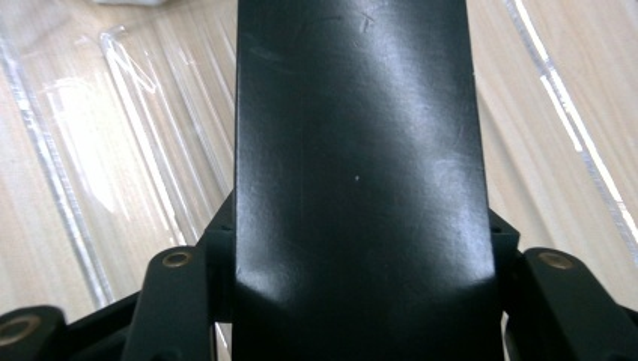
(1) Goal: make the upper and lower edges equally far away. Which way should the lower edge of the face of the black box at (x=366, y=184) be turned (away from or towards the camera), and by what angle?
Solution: Turn it away from the camera by 8°.
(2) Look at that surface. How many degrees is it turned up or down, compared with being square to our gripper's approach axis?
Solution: Up by 26°.
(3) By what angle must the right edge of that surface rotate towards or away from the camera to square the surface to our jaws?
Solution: Turn it towards the camera by 1°.
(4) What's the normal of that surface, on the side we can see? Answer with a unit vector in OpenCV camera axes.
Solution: [0.03, -0.14, -0.99]
